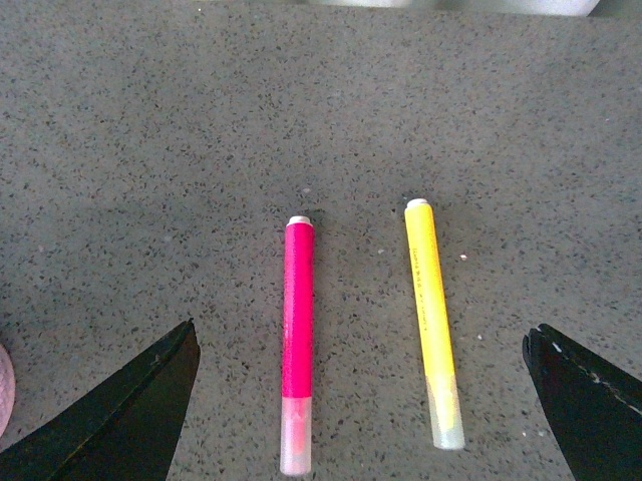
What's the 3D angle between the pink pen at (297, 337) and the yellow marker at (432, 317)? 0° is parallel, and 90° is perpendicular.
4°
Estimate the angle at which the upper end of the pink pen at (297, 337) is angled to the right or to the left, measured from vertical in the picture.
right by 1°
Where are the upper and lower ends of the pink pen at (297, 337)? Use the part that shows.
(300, 216) and (295, 475)
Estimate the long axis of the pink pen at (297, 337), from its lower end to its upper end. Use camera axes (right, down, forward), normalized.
[0.01, -0.97, 0.26]
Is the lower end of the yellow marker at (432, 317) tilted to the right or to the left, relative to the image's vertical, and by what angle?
right by 7°
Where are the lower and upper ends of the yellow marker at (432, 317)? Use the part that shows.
(449, 449) and (417, 199)
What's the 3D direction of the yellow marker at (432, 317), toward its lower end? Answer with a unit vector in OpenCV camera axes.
[0.07, 0.97, -0.24]
